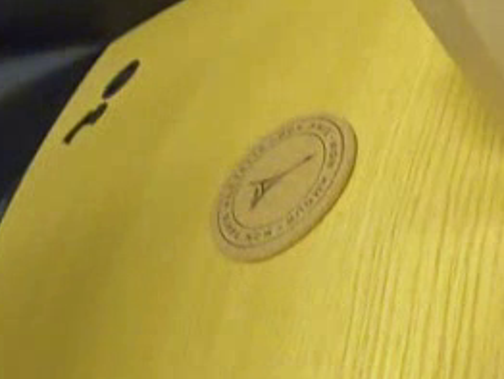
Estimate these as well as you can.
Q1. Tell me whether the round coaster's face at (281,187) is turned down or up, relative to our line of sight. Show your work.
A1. Normal (right, down, forward): (-0.69, -0.53, -0.50)
Result: Up.

